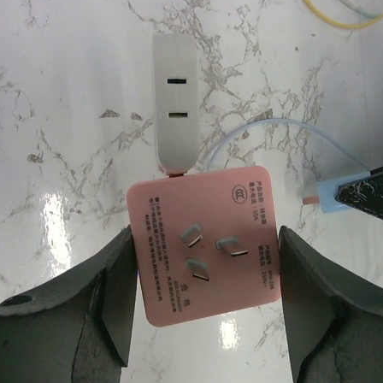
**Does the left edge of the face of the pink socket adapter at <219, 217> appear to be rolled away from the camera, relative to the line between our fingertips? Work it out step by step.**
Normal (right, down, forward): [0.12, 0.03, -0.99]
Line between the fingertips: [1.00, -0.01, -0.07]
Result: no

